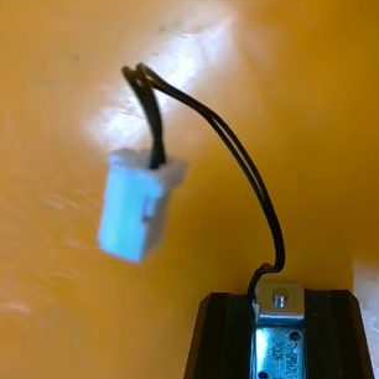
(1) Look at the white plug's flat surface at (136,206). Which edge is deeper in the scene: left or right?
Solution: Left
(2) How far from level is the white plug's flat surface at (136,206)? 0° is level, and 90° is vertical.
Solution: 1°
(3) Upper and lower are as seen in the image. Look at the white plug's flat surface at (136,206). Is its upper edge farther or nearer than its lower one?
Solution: Nearer
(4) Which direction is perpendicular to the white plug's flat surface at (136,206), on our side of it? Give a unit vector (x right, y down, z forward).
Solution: [-0.22, 0.43, -0.88]
